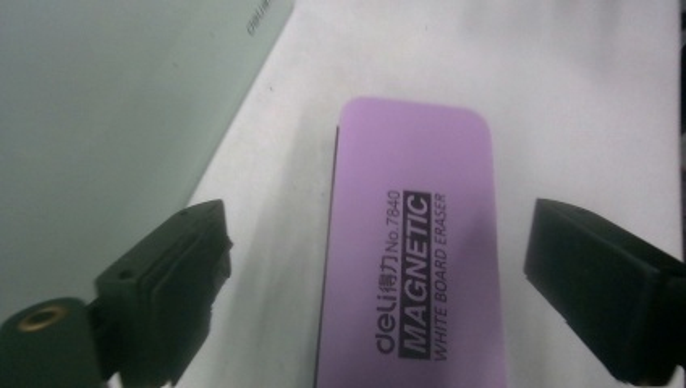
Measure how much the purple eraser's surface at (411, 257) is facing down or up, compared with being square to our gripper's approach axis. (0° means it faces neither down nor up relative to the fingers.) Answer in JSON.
{"direction": "up", "degrees": 36}
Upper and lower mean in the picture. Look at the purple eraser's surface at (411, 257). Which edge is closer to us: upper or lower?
The lower edge.
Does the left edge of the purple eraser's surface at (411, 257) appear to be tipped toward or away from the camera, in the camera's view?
Toward.
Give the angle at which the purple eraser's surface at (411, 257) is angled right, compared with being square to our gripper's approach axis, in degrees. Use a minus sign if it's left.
6
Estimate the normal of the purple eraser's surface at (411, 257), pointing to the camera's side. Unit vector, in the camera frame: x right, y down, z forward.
[0.08, -0.32, -0.94]
